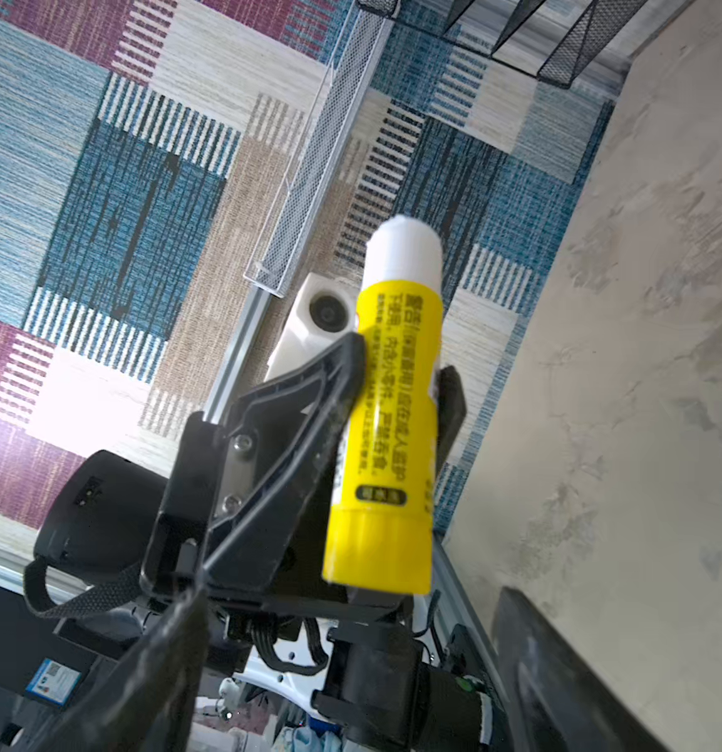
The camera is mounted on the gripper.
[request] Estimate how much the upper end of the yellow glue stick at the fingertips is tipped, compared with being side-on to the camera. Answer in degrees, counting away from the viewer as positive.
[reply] 20
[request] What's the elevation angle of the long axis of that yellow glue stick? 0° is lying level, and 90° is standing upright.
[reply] 13°
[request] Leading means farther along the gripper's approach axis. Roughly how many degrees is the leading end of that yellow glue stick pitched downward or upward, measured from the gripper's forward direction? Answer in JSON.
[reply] {"direction": "up", "degrees": 43}
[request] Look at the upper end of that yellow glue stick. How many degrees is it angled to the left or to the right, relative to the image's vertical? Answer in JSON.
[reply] {"direction": "right", "degrees": 4}
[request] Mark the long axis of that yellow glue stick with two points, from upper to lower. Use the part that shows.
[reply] (408, 217) and (379, 590)
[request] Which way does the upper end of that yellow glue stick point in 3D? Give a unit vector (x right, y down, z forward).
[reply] [0.11, -0.94, 0.34]
